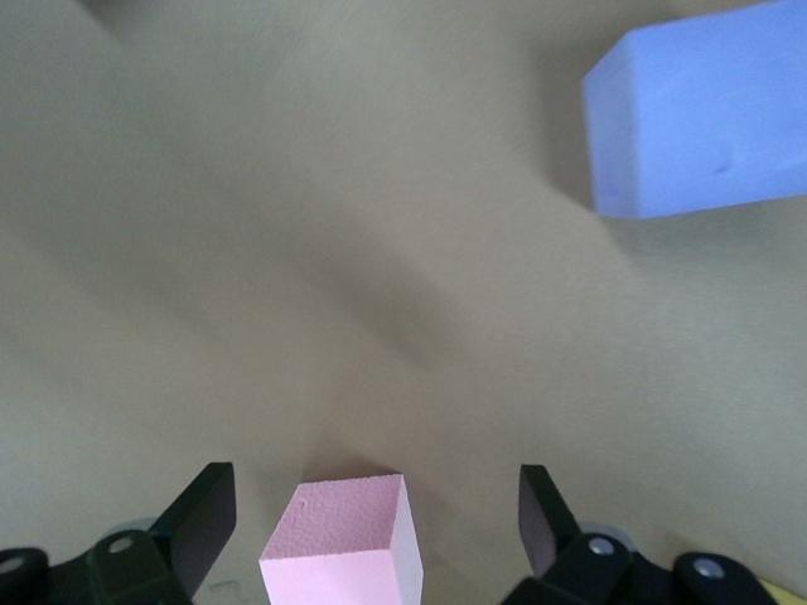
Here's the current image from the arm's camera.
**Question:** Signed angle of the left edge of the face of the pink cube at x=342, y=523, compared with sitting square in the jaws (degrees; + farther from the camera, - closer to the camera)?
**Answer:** 10

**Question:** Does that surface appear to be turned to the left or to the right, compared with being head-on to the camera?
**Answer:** to the left

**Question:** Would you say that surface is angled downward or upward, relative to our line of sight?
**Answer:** upward

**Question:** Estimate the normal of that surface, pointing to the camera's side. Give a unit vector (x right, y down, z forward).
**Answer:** (-0.19, -0.96, -0.20)

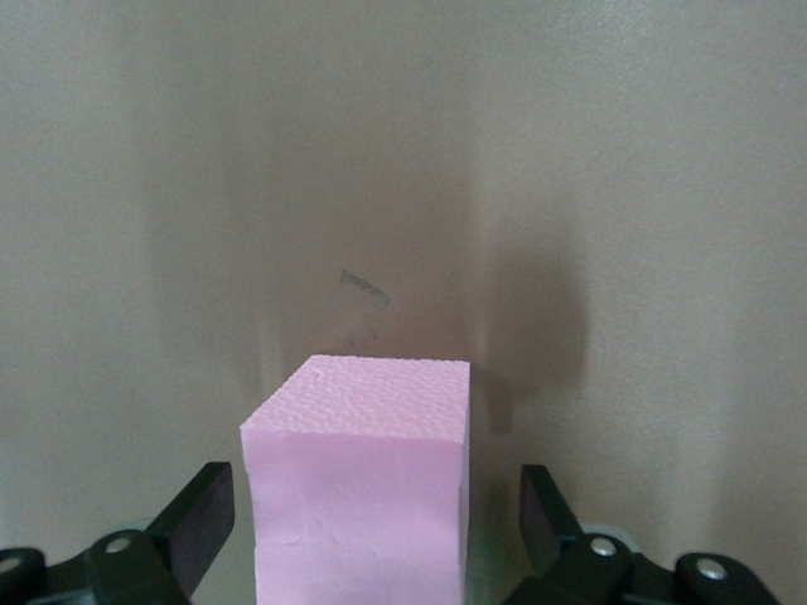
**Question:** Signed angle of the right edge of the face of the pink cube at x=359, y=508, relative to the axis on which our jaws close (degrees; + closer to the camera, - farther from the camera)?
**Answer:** 8

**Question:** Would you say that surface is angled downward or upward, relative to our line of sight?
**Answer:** downward

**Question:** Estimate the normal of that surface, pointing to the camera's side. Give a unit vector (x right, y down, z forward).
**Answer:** (-0.14, 0.19, -0.97)

